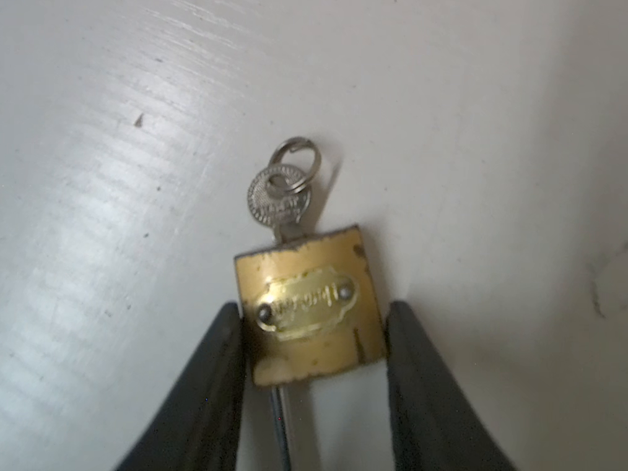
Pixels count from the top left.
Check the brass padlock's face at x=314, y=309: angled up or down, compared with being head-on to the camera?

Down.

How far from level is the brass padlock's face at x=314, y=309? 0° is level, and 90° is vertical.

2 degrees.

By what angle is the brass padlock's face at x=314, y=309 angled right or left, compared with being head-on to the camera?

Left by 2 degrees.

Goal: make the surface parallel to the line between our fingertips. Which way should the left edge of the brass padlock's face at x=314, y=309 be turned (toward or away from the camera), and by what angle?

Turn it toward the camera by 2 degrees.

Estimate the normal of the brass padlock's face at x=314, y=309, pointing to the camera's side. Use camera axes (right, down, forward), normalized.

[-0.04, 0.09, -1.00]

